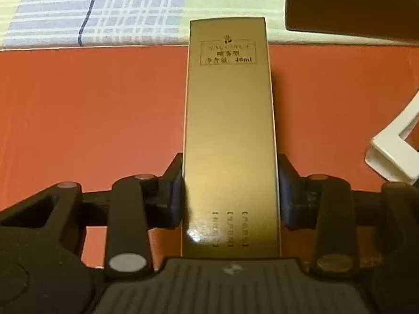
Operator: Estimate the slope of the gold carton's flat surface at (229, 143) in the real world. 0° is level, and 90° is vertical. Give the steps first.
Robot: Normal (right, down, forward): (-0.09, -0.25, -0.96)
Up: (-0.12, -0.23, -0.96)
Result: 2 deg
